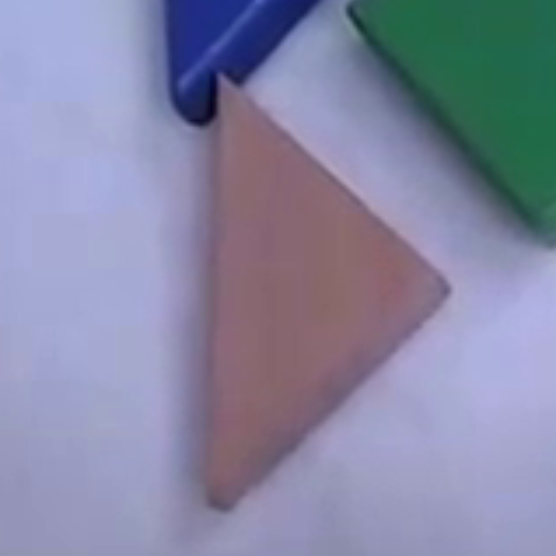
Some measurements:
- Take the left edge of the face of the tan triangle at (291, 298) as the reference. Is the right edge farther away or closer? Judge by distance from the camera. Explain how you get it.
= Normal (right, down, forward): [-0.34, -0.28, -0.90]
Result: Closer.
